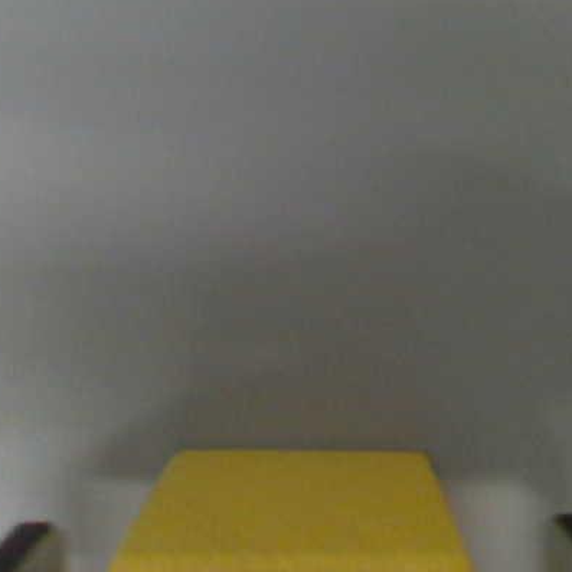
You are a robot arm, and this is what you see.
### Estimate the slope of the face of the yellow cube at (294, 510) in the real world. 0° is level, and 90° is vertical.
89 degrees

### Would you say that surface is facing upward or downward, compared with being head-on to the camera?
up

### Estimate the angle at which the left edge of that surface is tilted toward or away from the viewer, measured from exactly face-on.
toward by 2 degrees

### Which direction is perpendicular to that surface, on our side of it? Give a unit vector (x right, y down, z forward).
[0.01, -0.99, -0.14]

